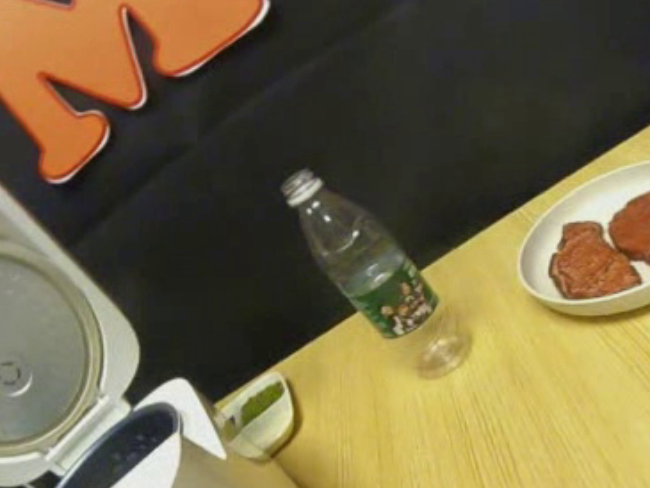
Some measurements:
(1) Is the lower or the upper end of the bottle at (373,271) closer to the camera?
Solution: The upper end.
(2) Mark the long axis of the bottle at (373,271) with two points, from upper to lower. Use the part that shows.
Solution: (286,179) and (459,363)
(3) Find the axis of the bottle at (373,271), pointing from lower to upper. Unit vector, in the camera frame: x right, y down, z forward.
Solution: (-0.64, -0.76, -0.14)
